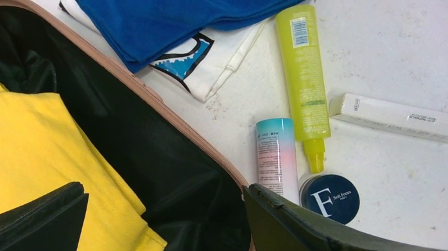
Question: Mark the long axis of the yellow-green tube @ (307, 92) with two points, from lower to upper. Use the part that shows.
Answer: (319, 172) and (293, 6)

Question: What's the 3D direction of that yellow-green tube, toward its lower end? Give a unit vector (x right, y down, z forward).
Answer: x=0.15, y=0.98, z=-0.11

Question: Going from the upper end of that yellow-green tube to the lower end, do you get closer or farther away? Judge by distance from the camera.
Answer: closer

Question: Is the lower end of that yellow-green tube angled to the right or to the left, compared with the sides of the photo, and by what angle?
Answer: right by 9°

